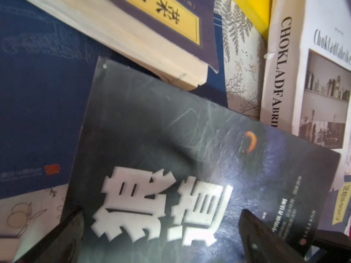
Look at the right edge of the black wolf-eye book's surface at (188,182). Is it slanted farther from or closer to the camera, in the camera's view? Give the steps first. Normal (right, down, forward): x=0.36, y=0.20, z=-0.91
Result: Farther
